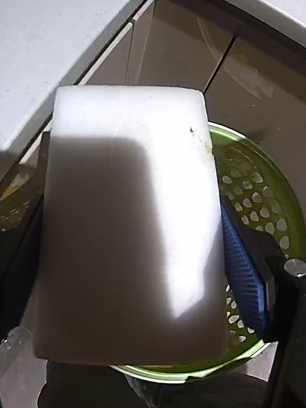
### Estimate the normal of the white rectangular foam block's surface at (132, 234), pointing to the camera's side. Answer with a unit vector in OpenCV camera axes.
x=0.09, y=-0.28, z=-0.96

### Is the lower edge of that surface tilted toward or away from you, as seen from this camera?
Toward.

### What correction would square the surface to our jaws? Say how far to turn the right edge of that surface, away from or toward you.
Turn it 1 deg toward me.

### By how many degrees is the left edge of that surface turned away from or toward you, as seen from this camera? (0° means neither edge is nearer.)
2 deg toward.

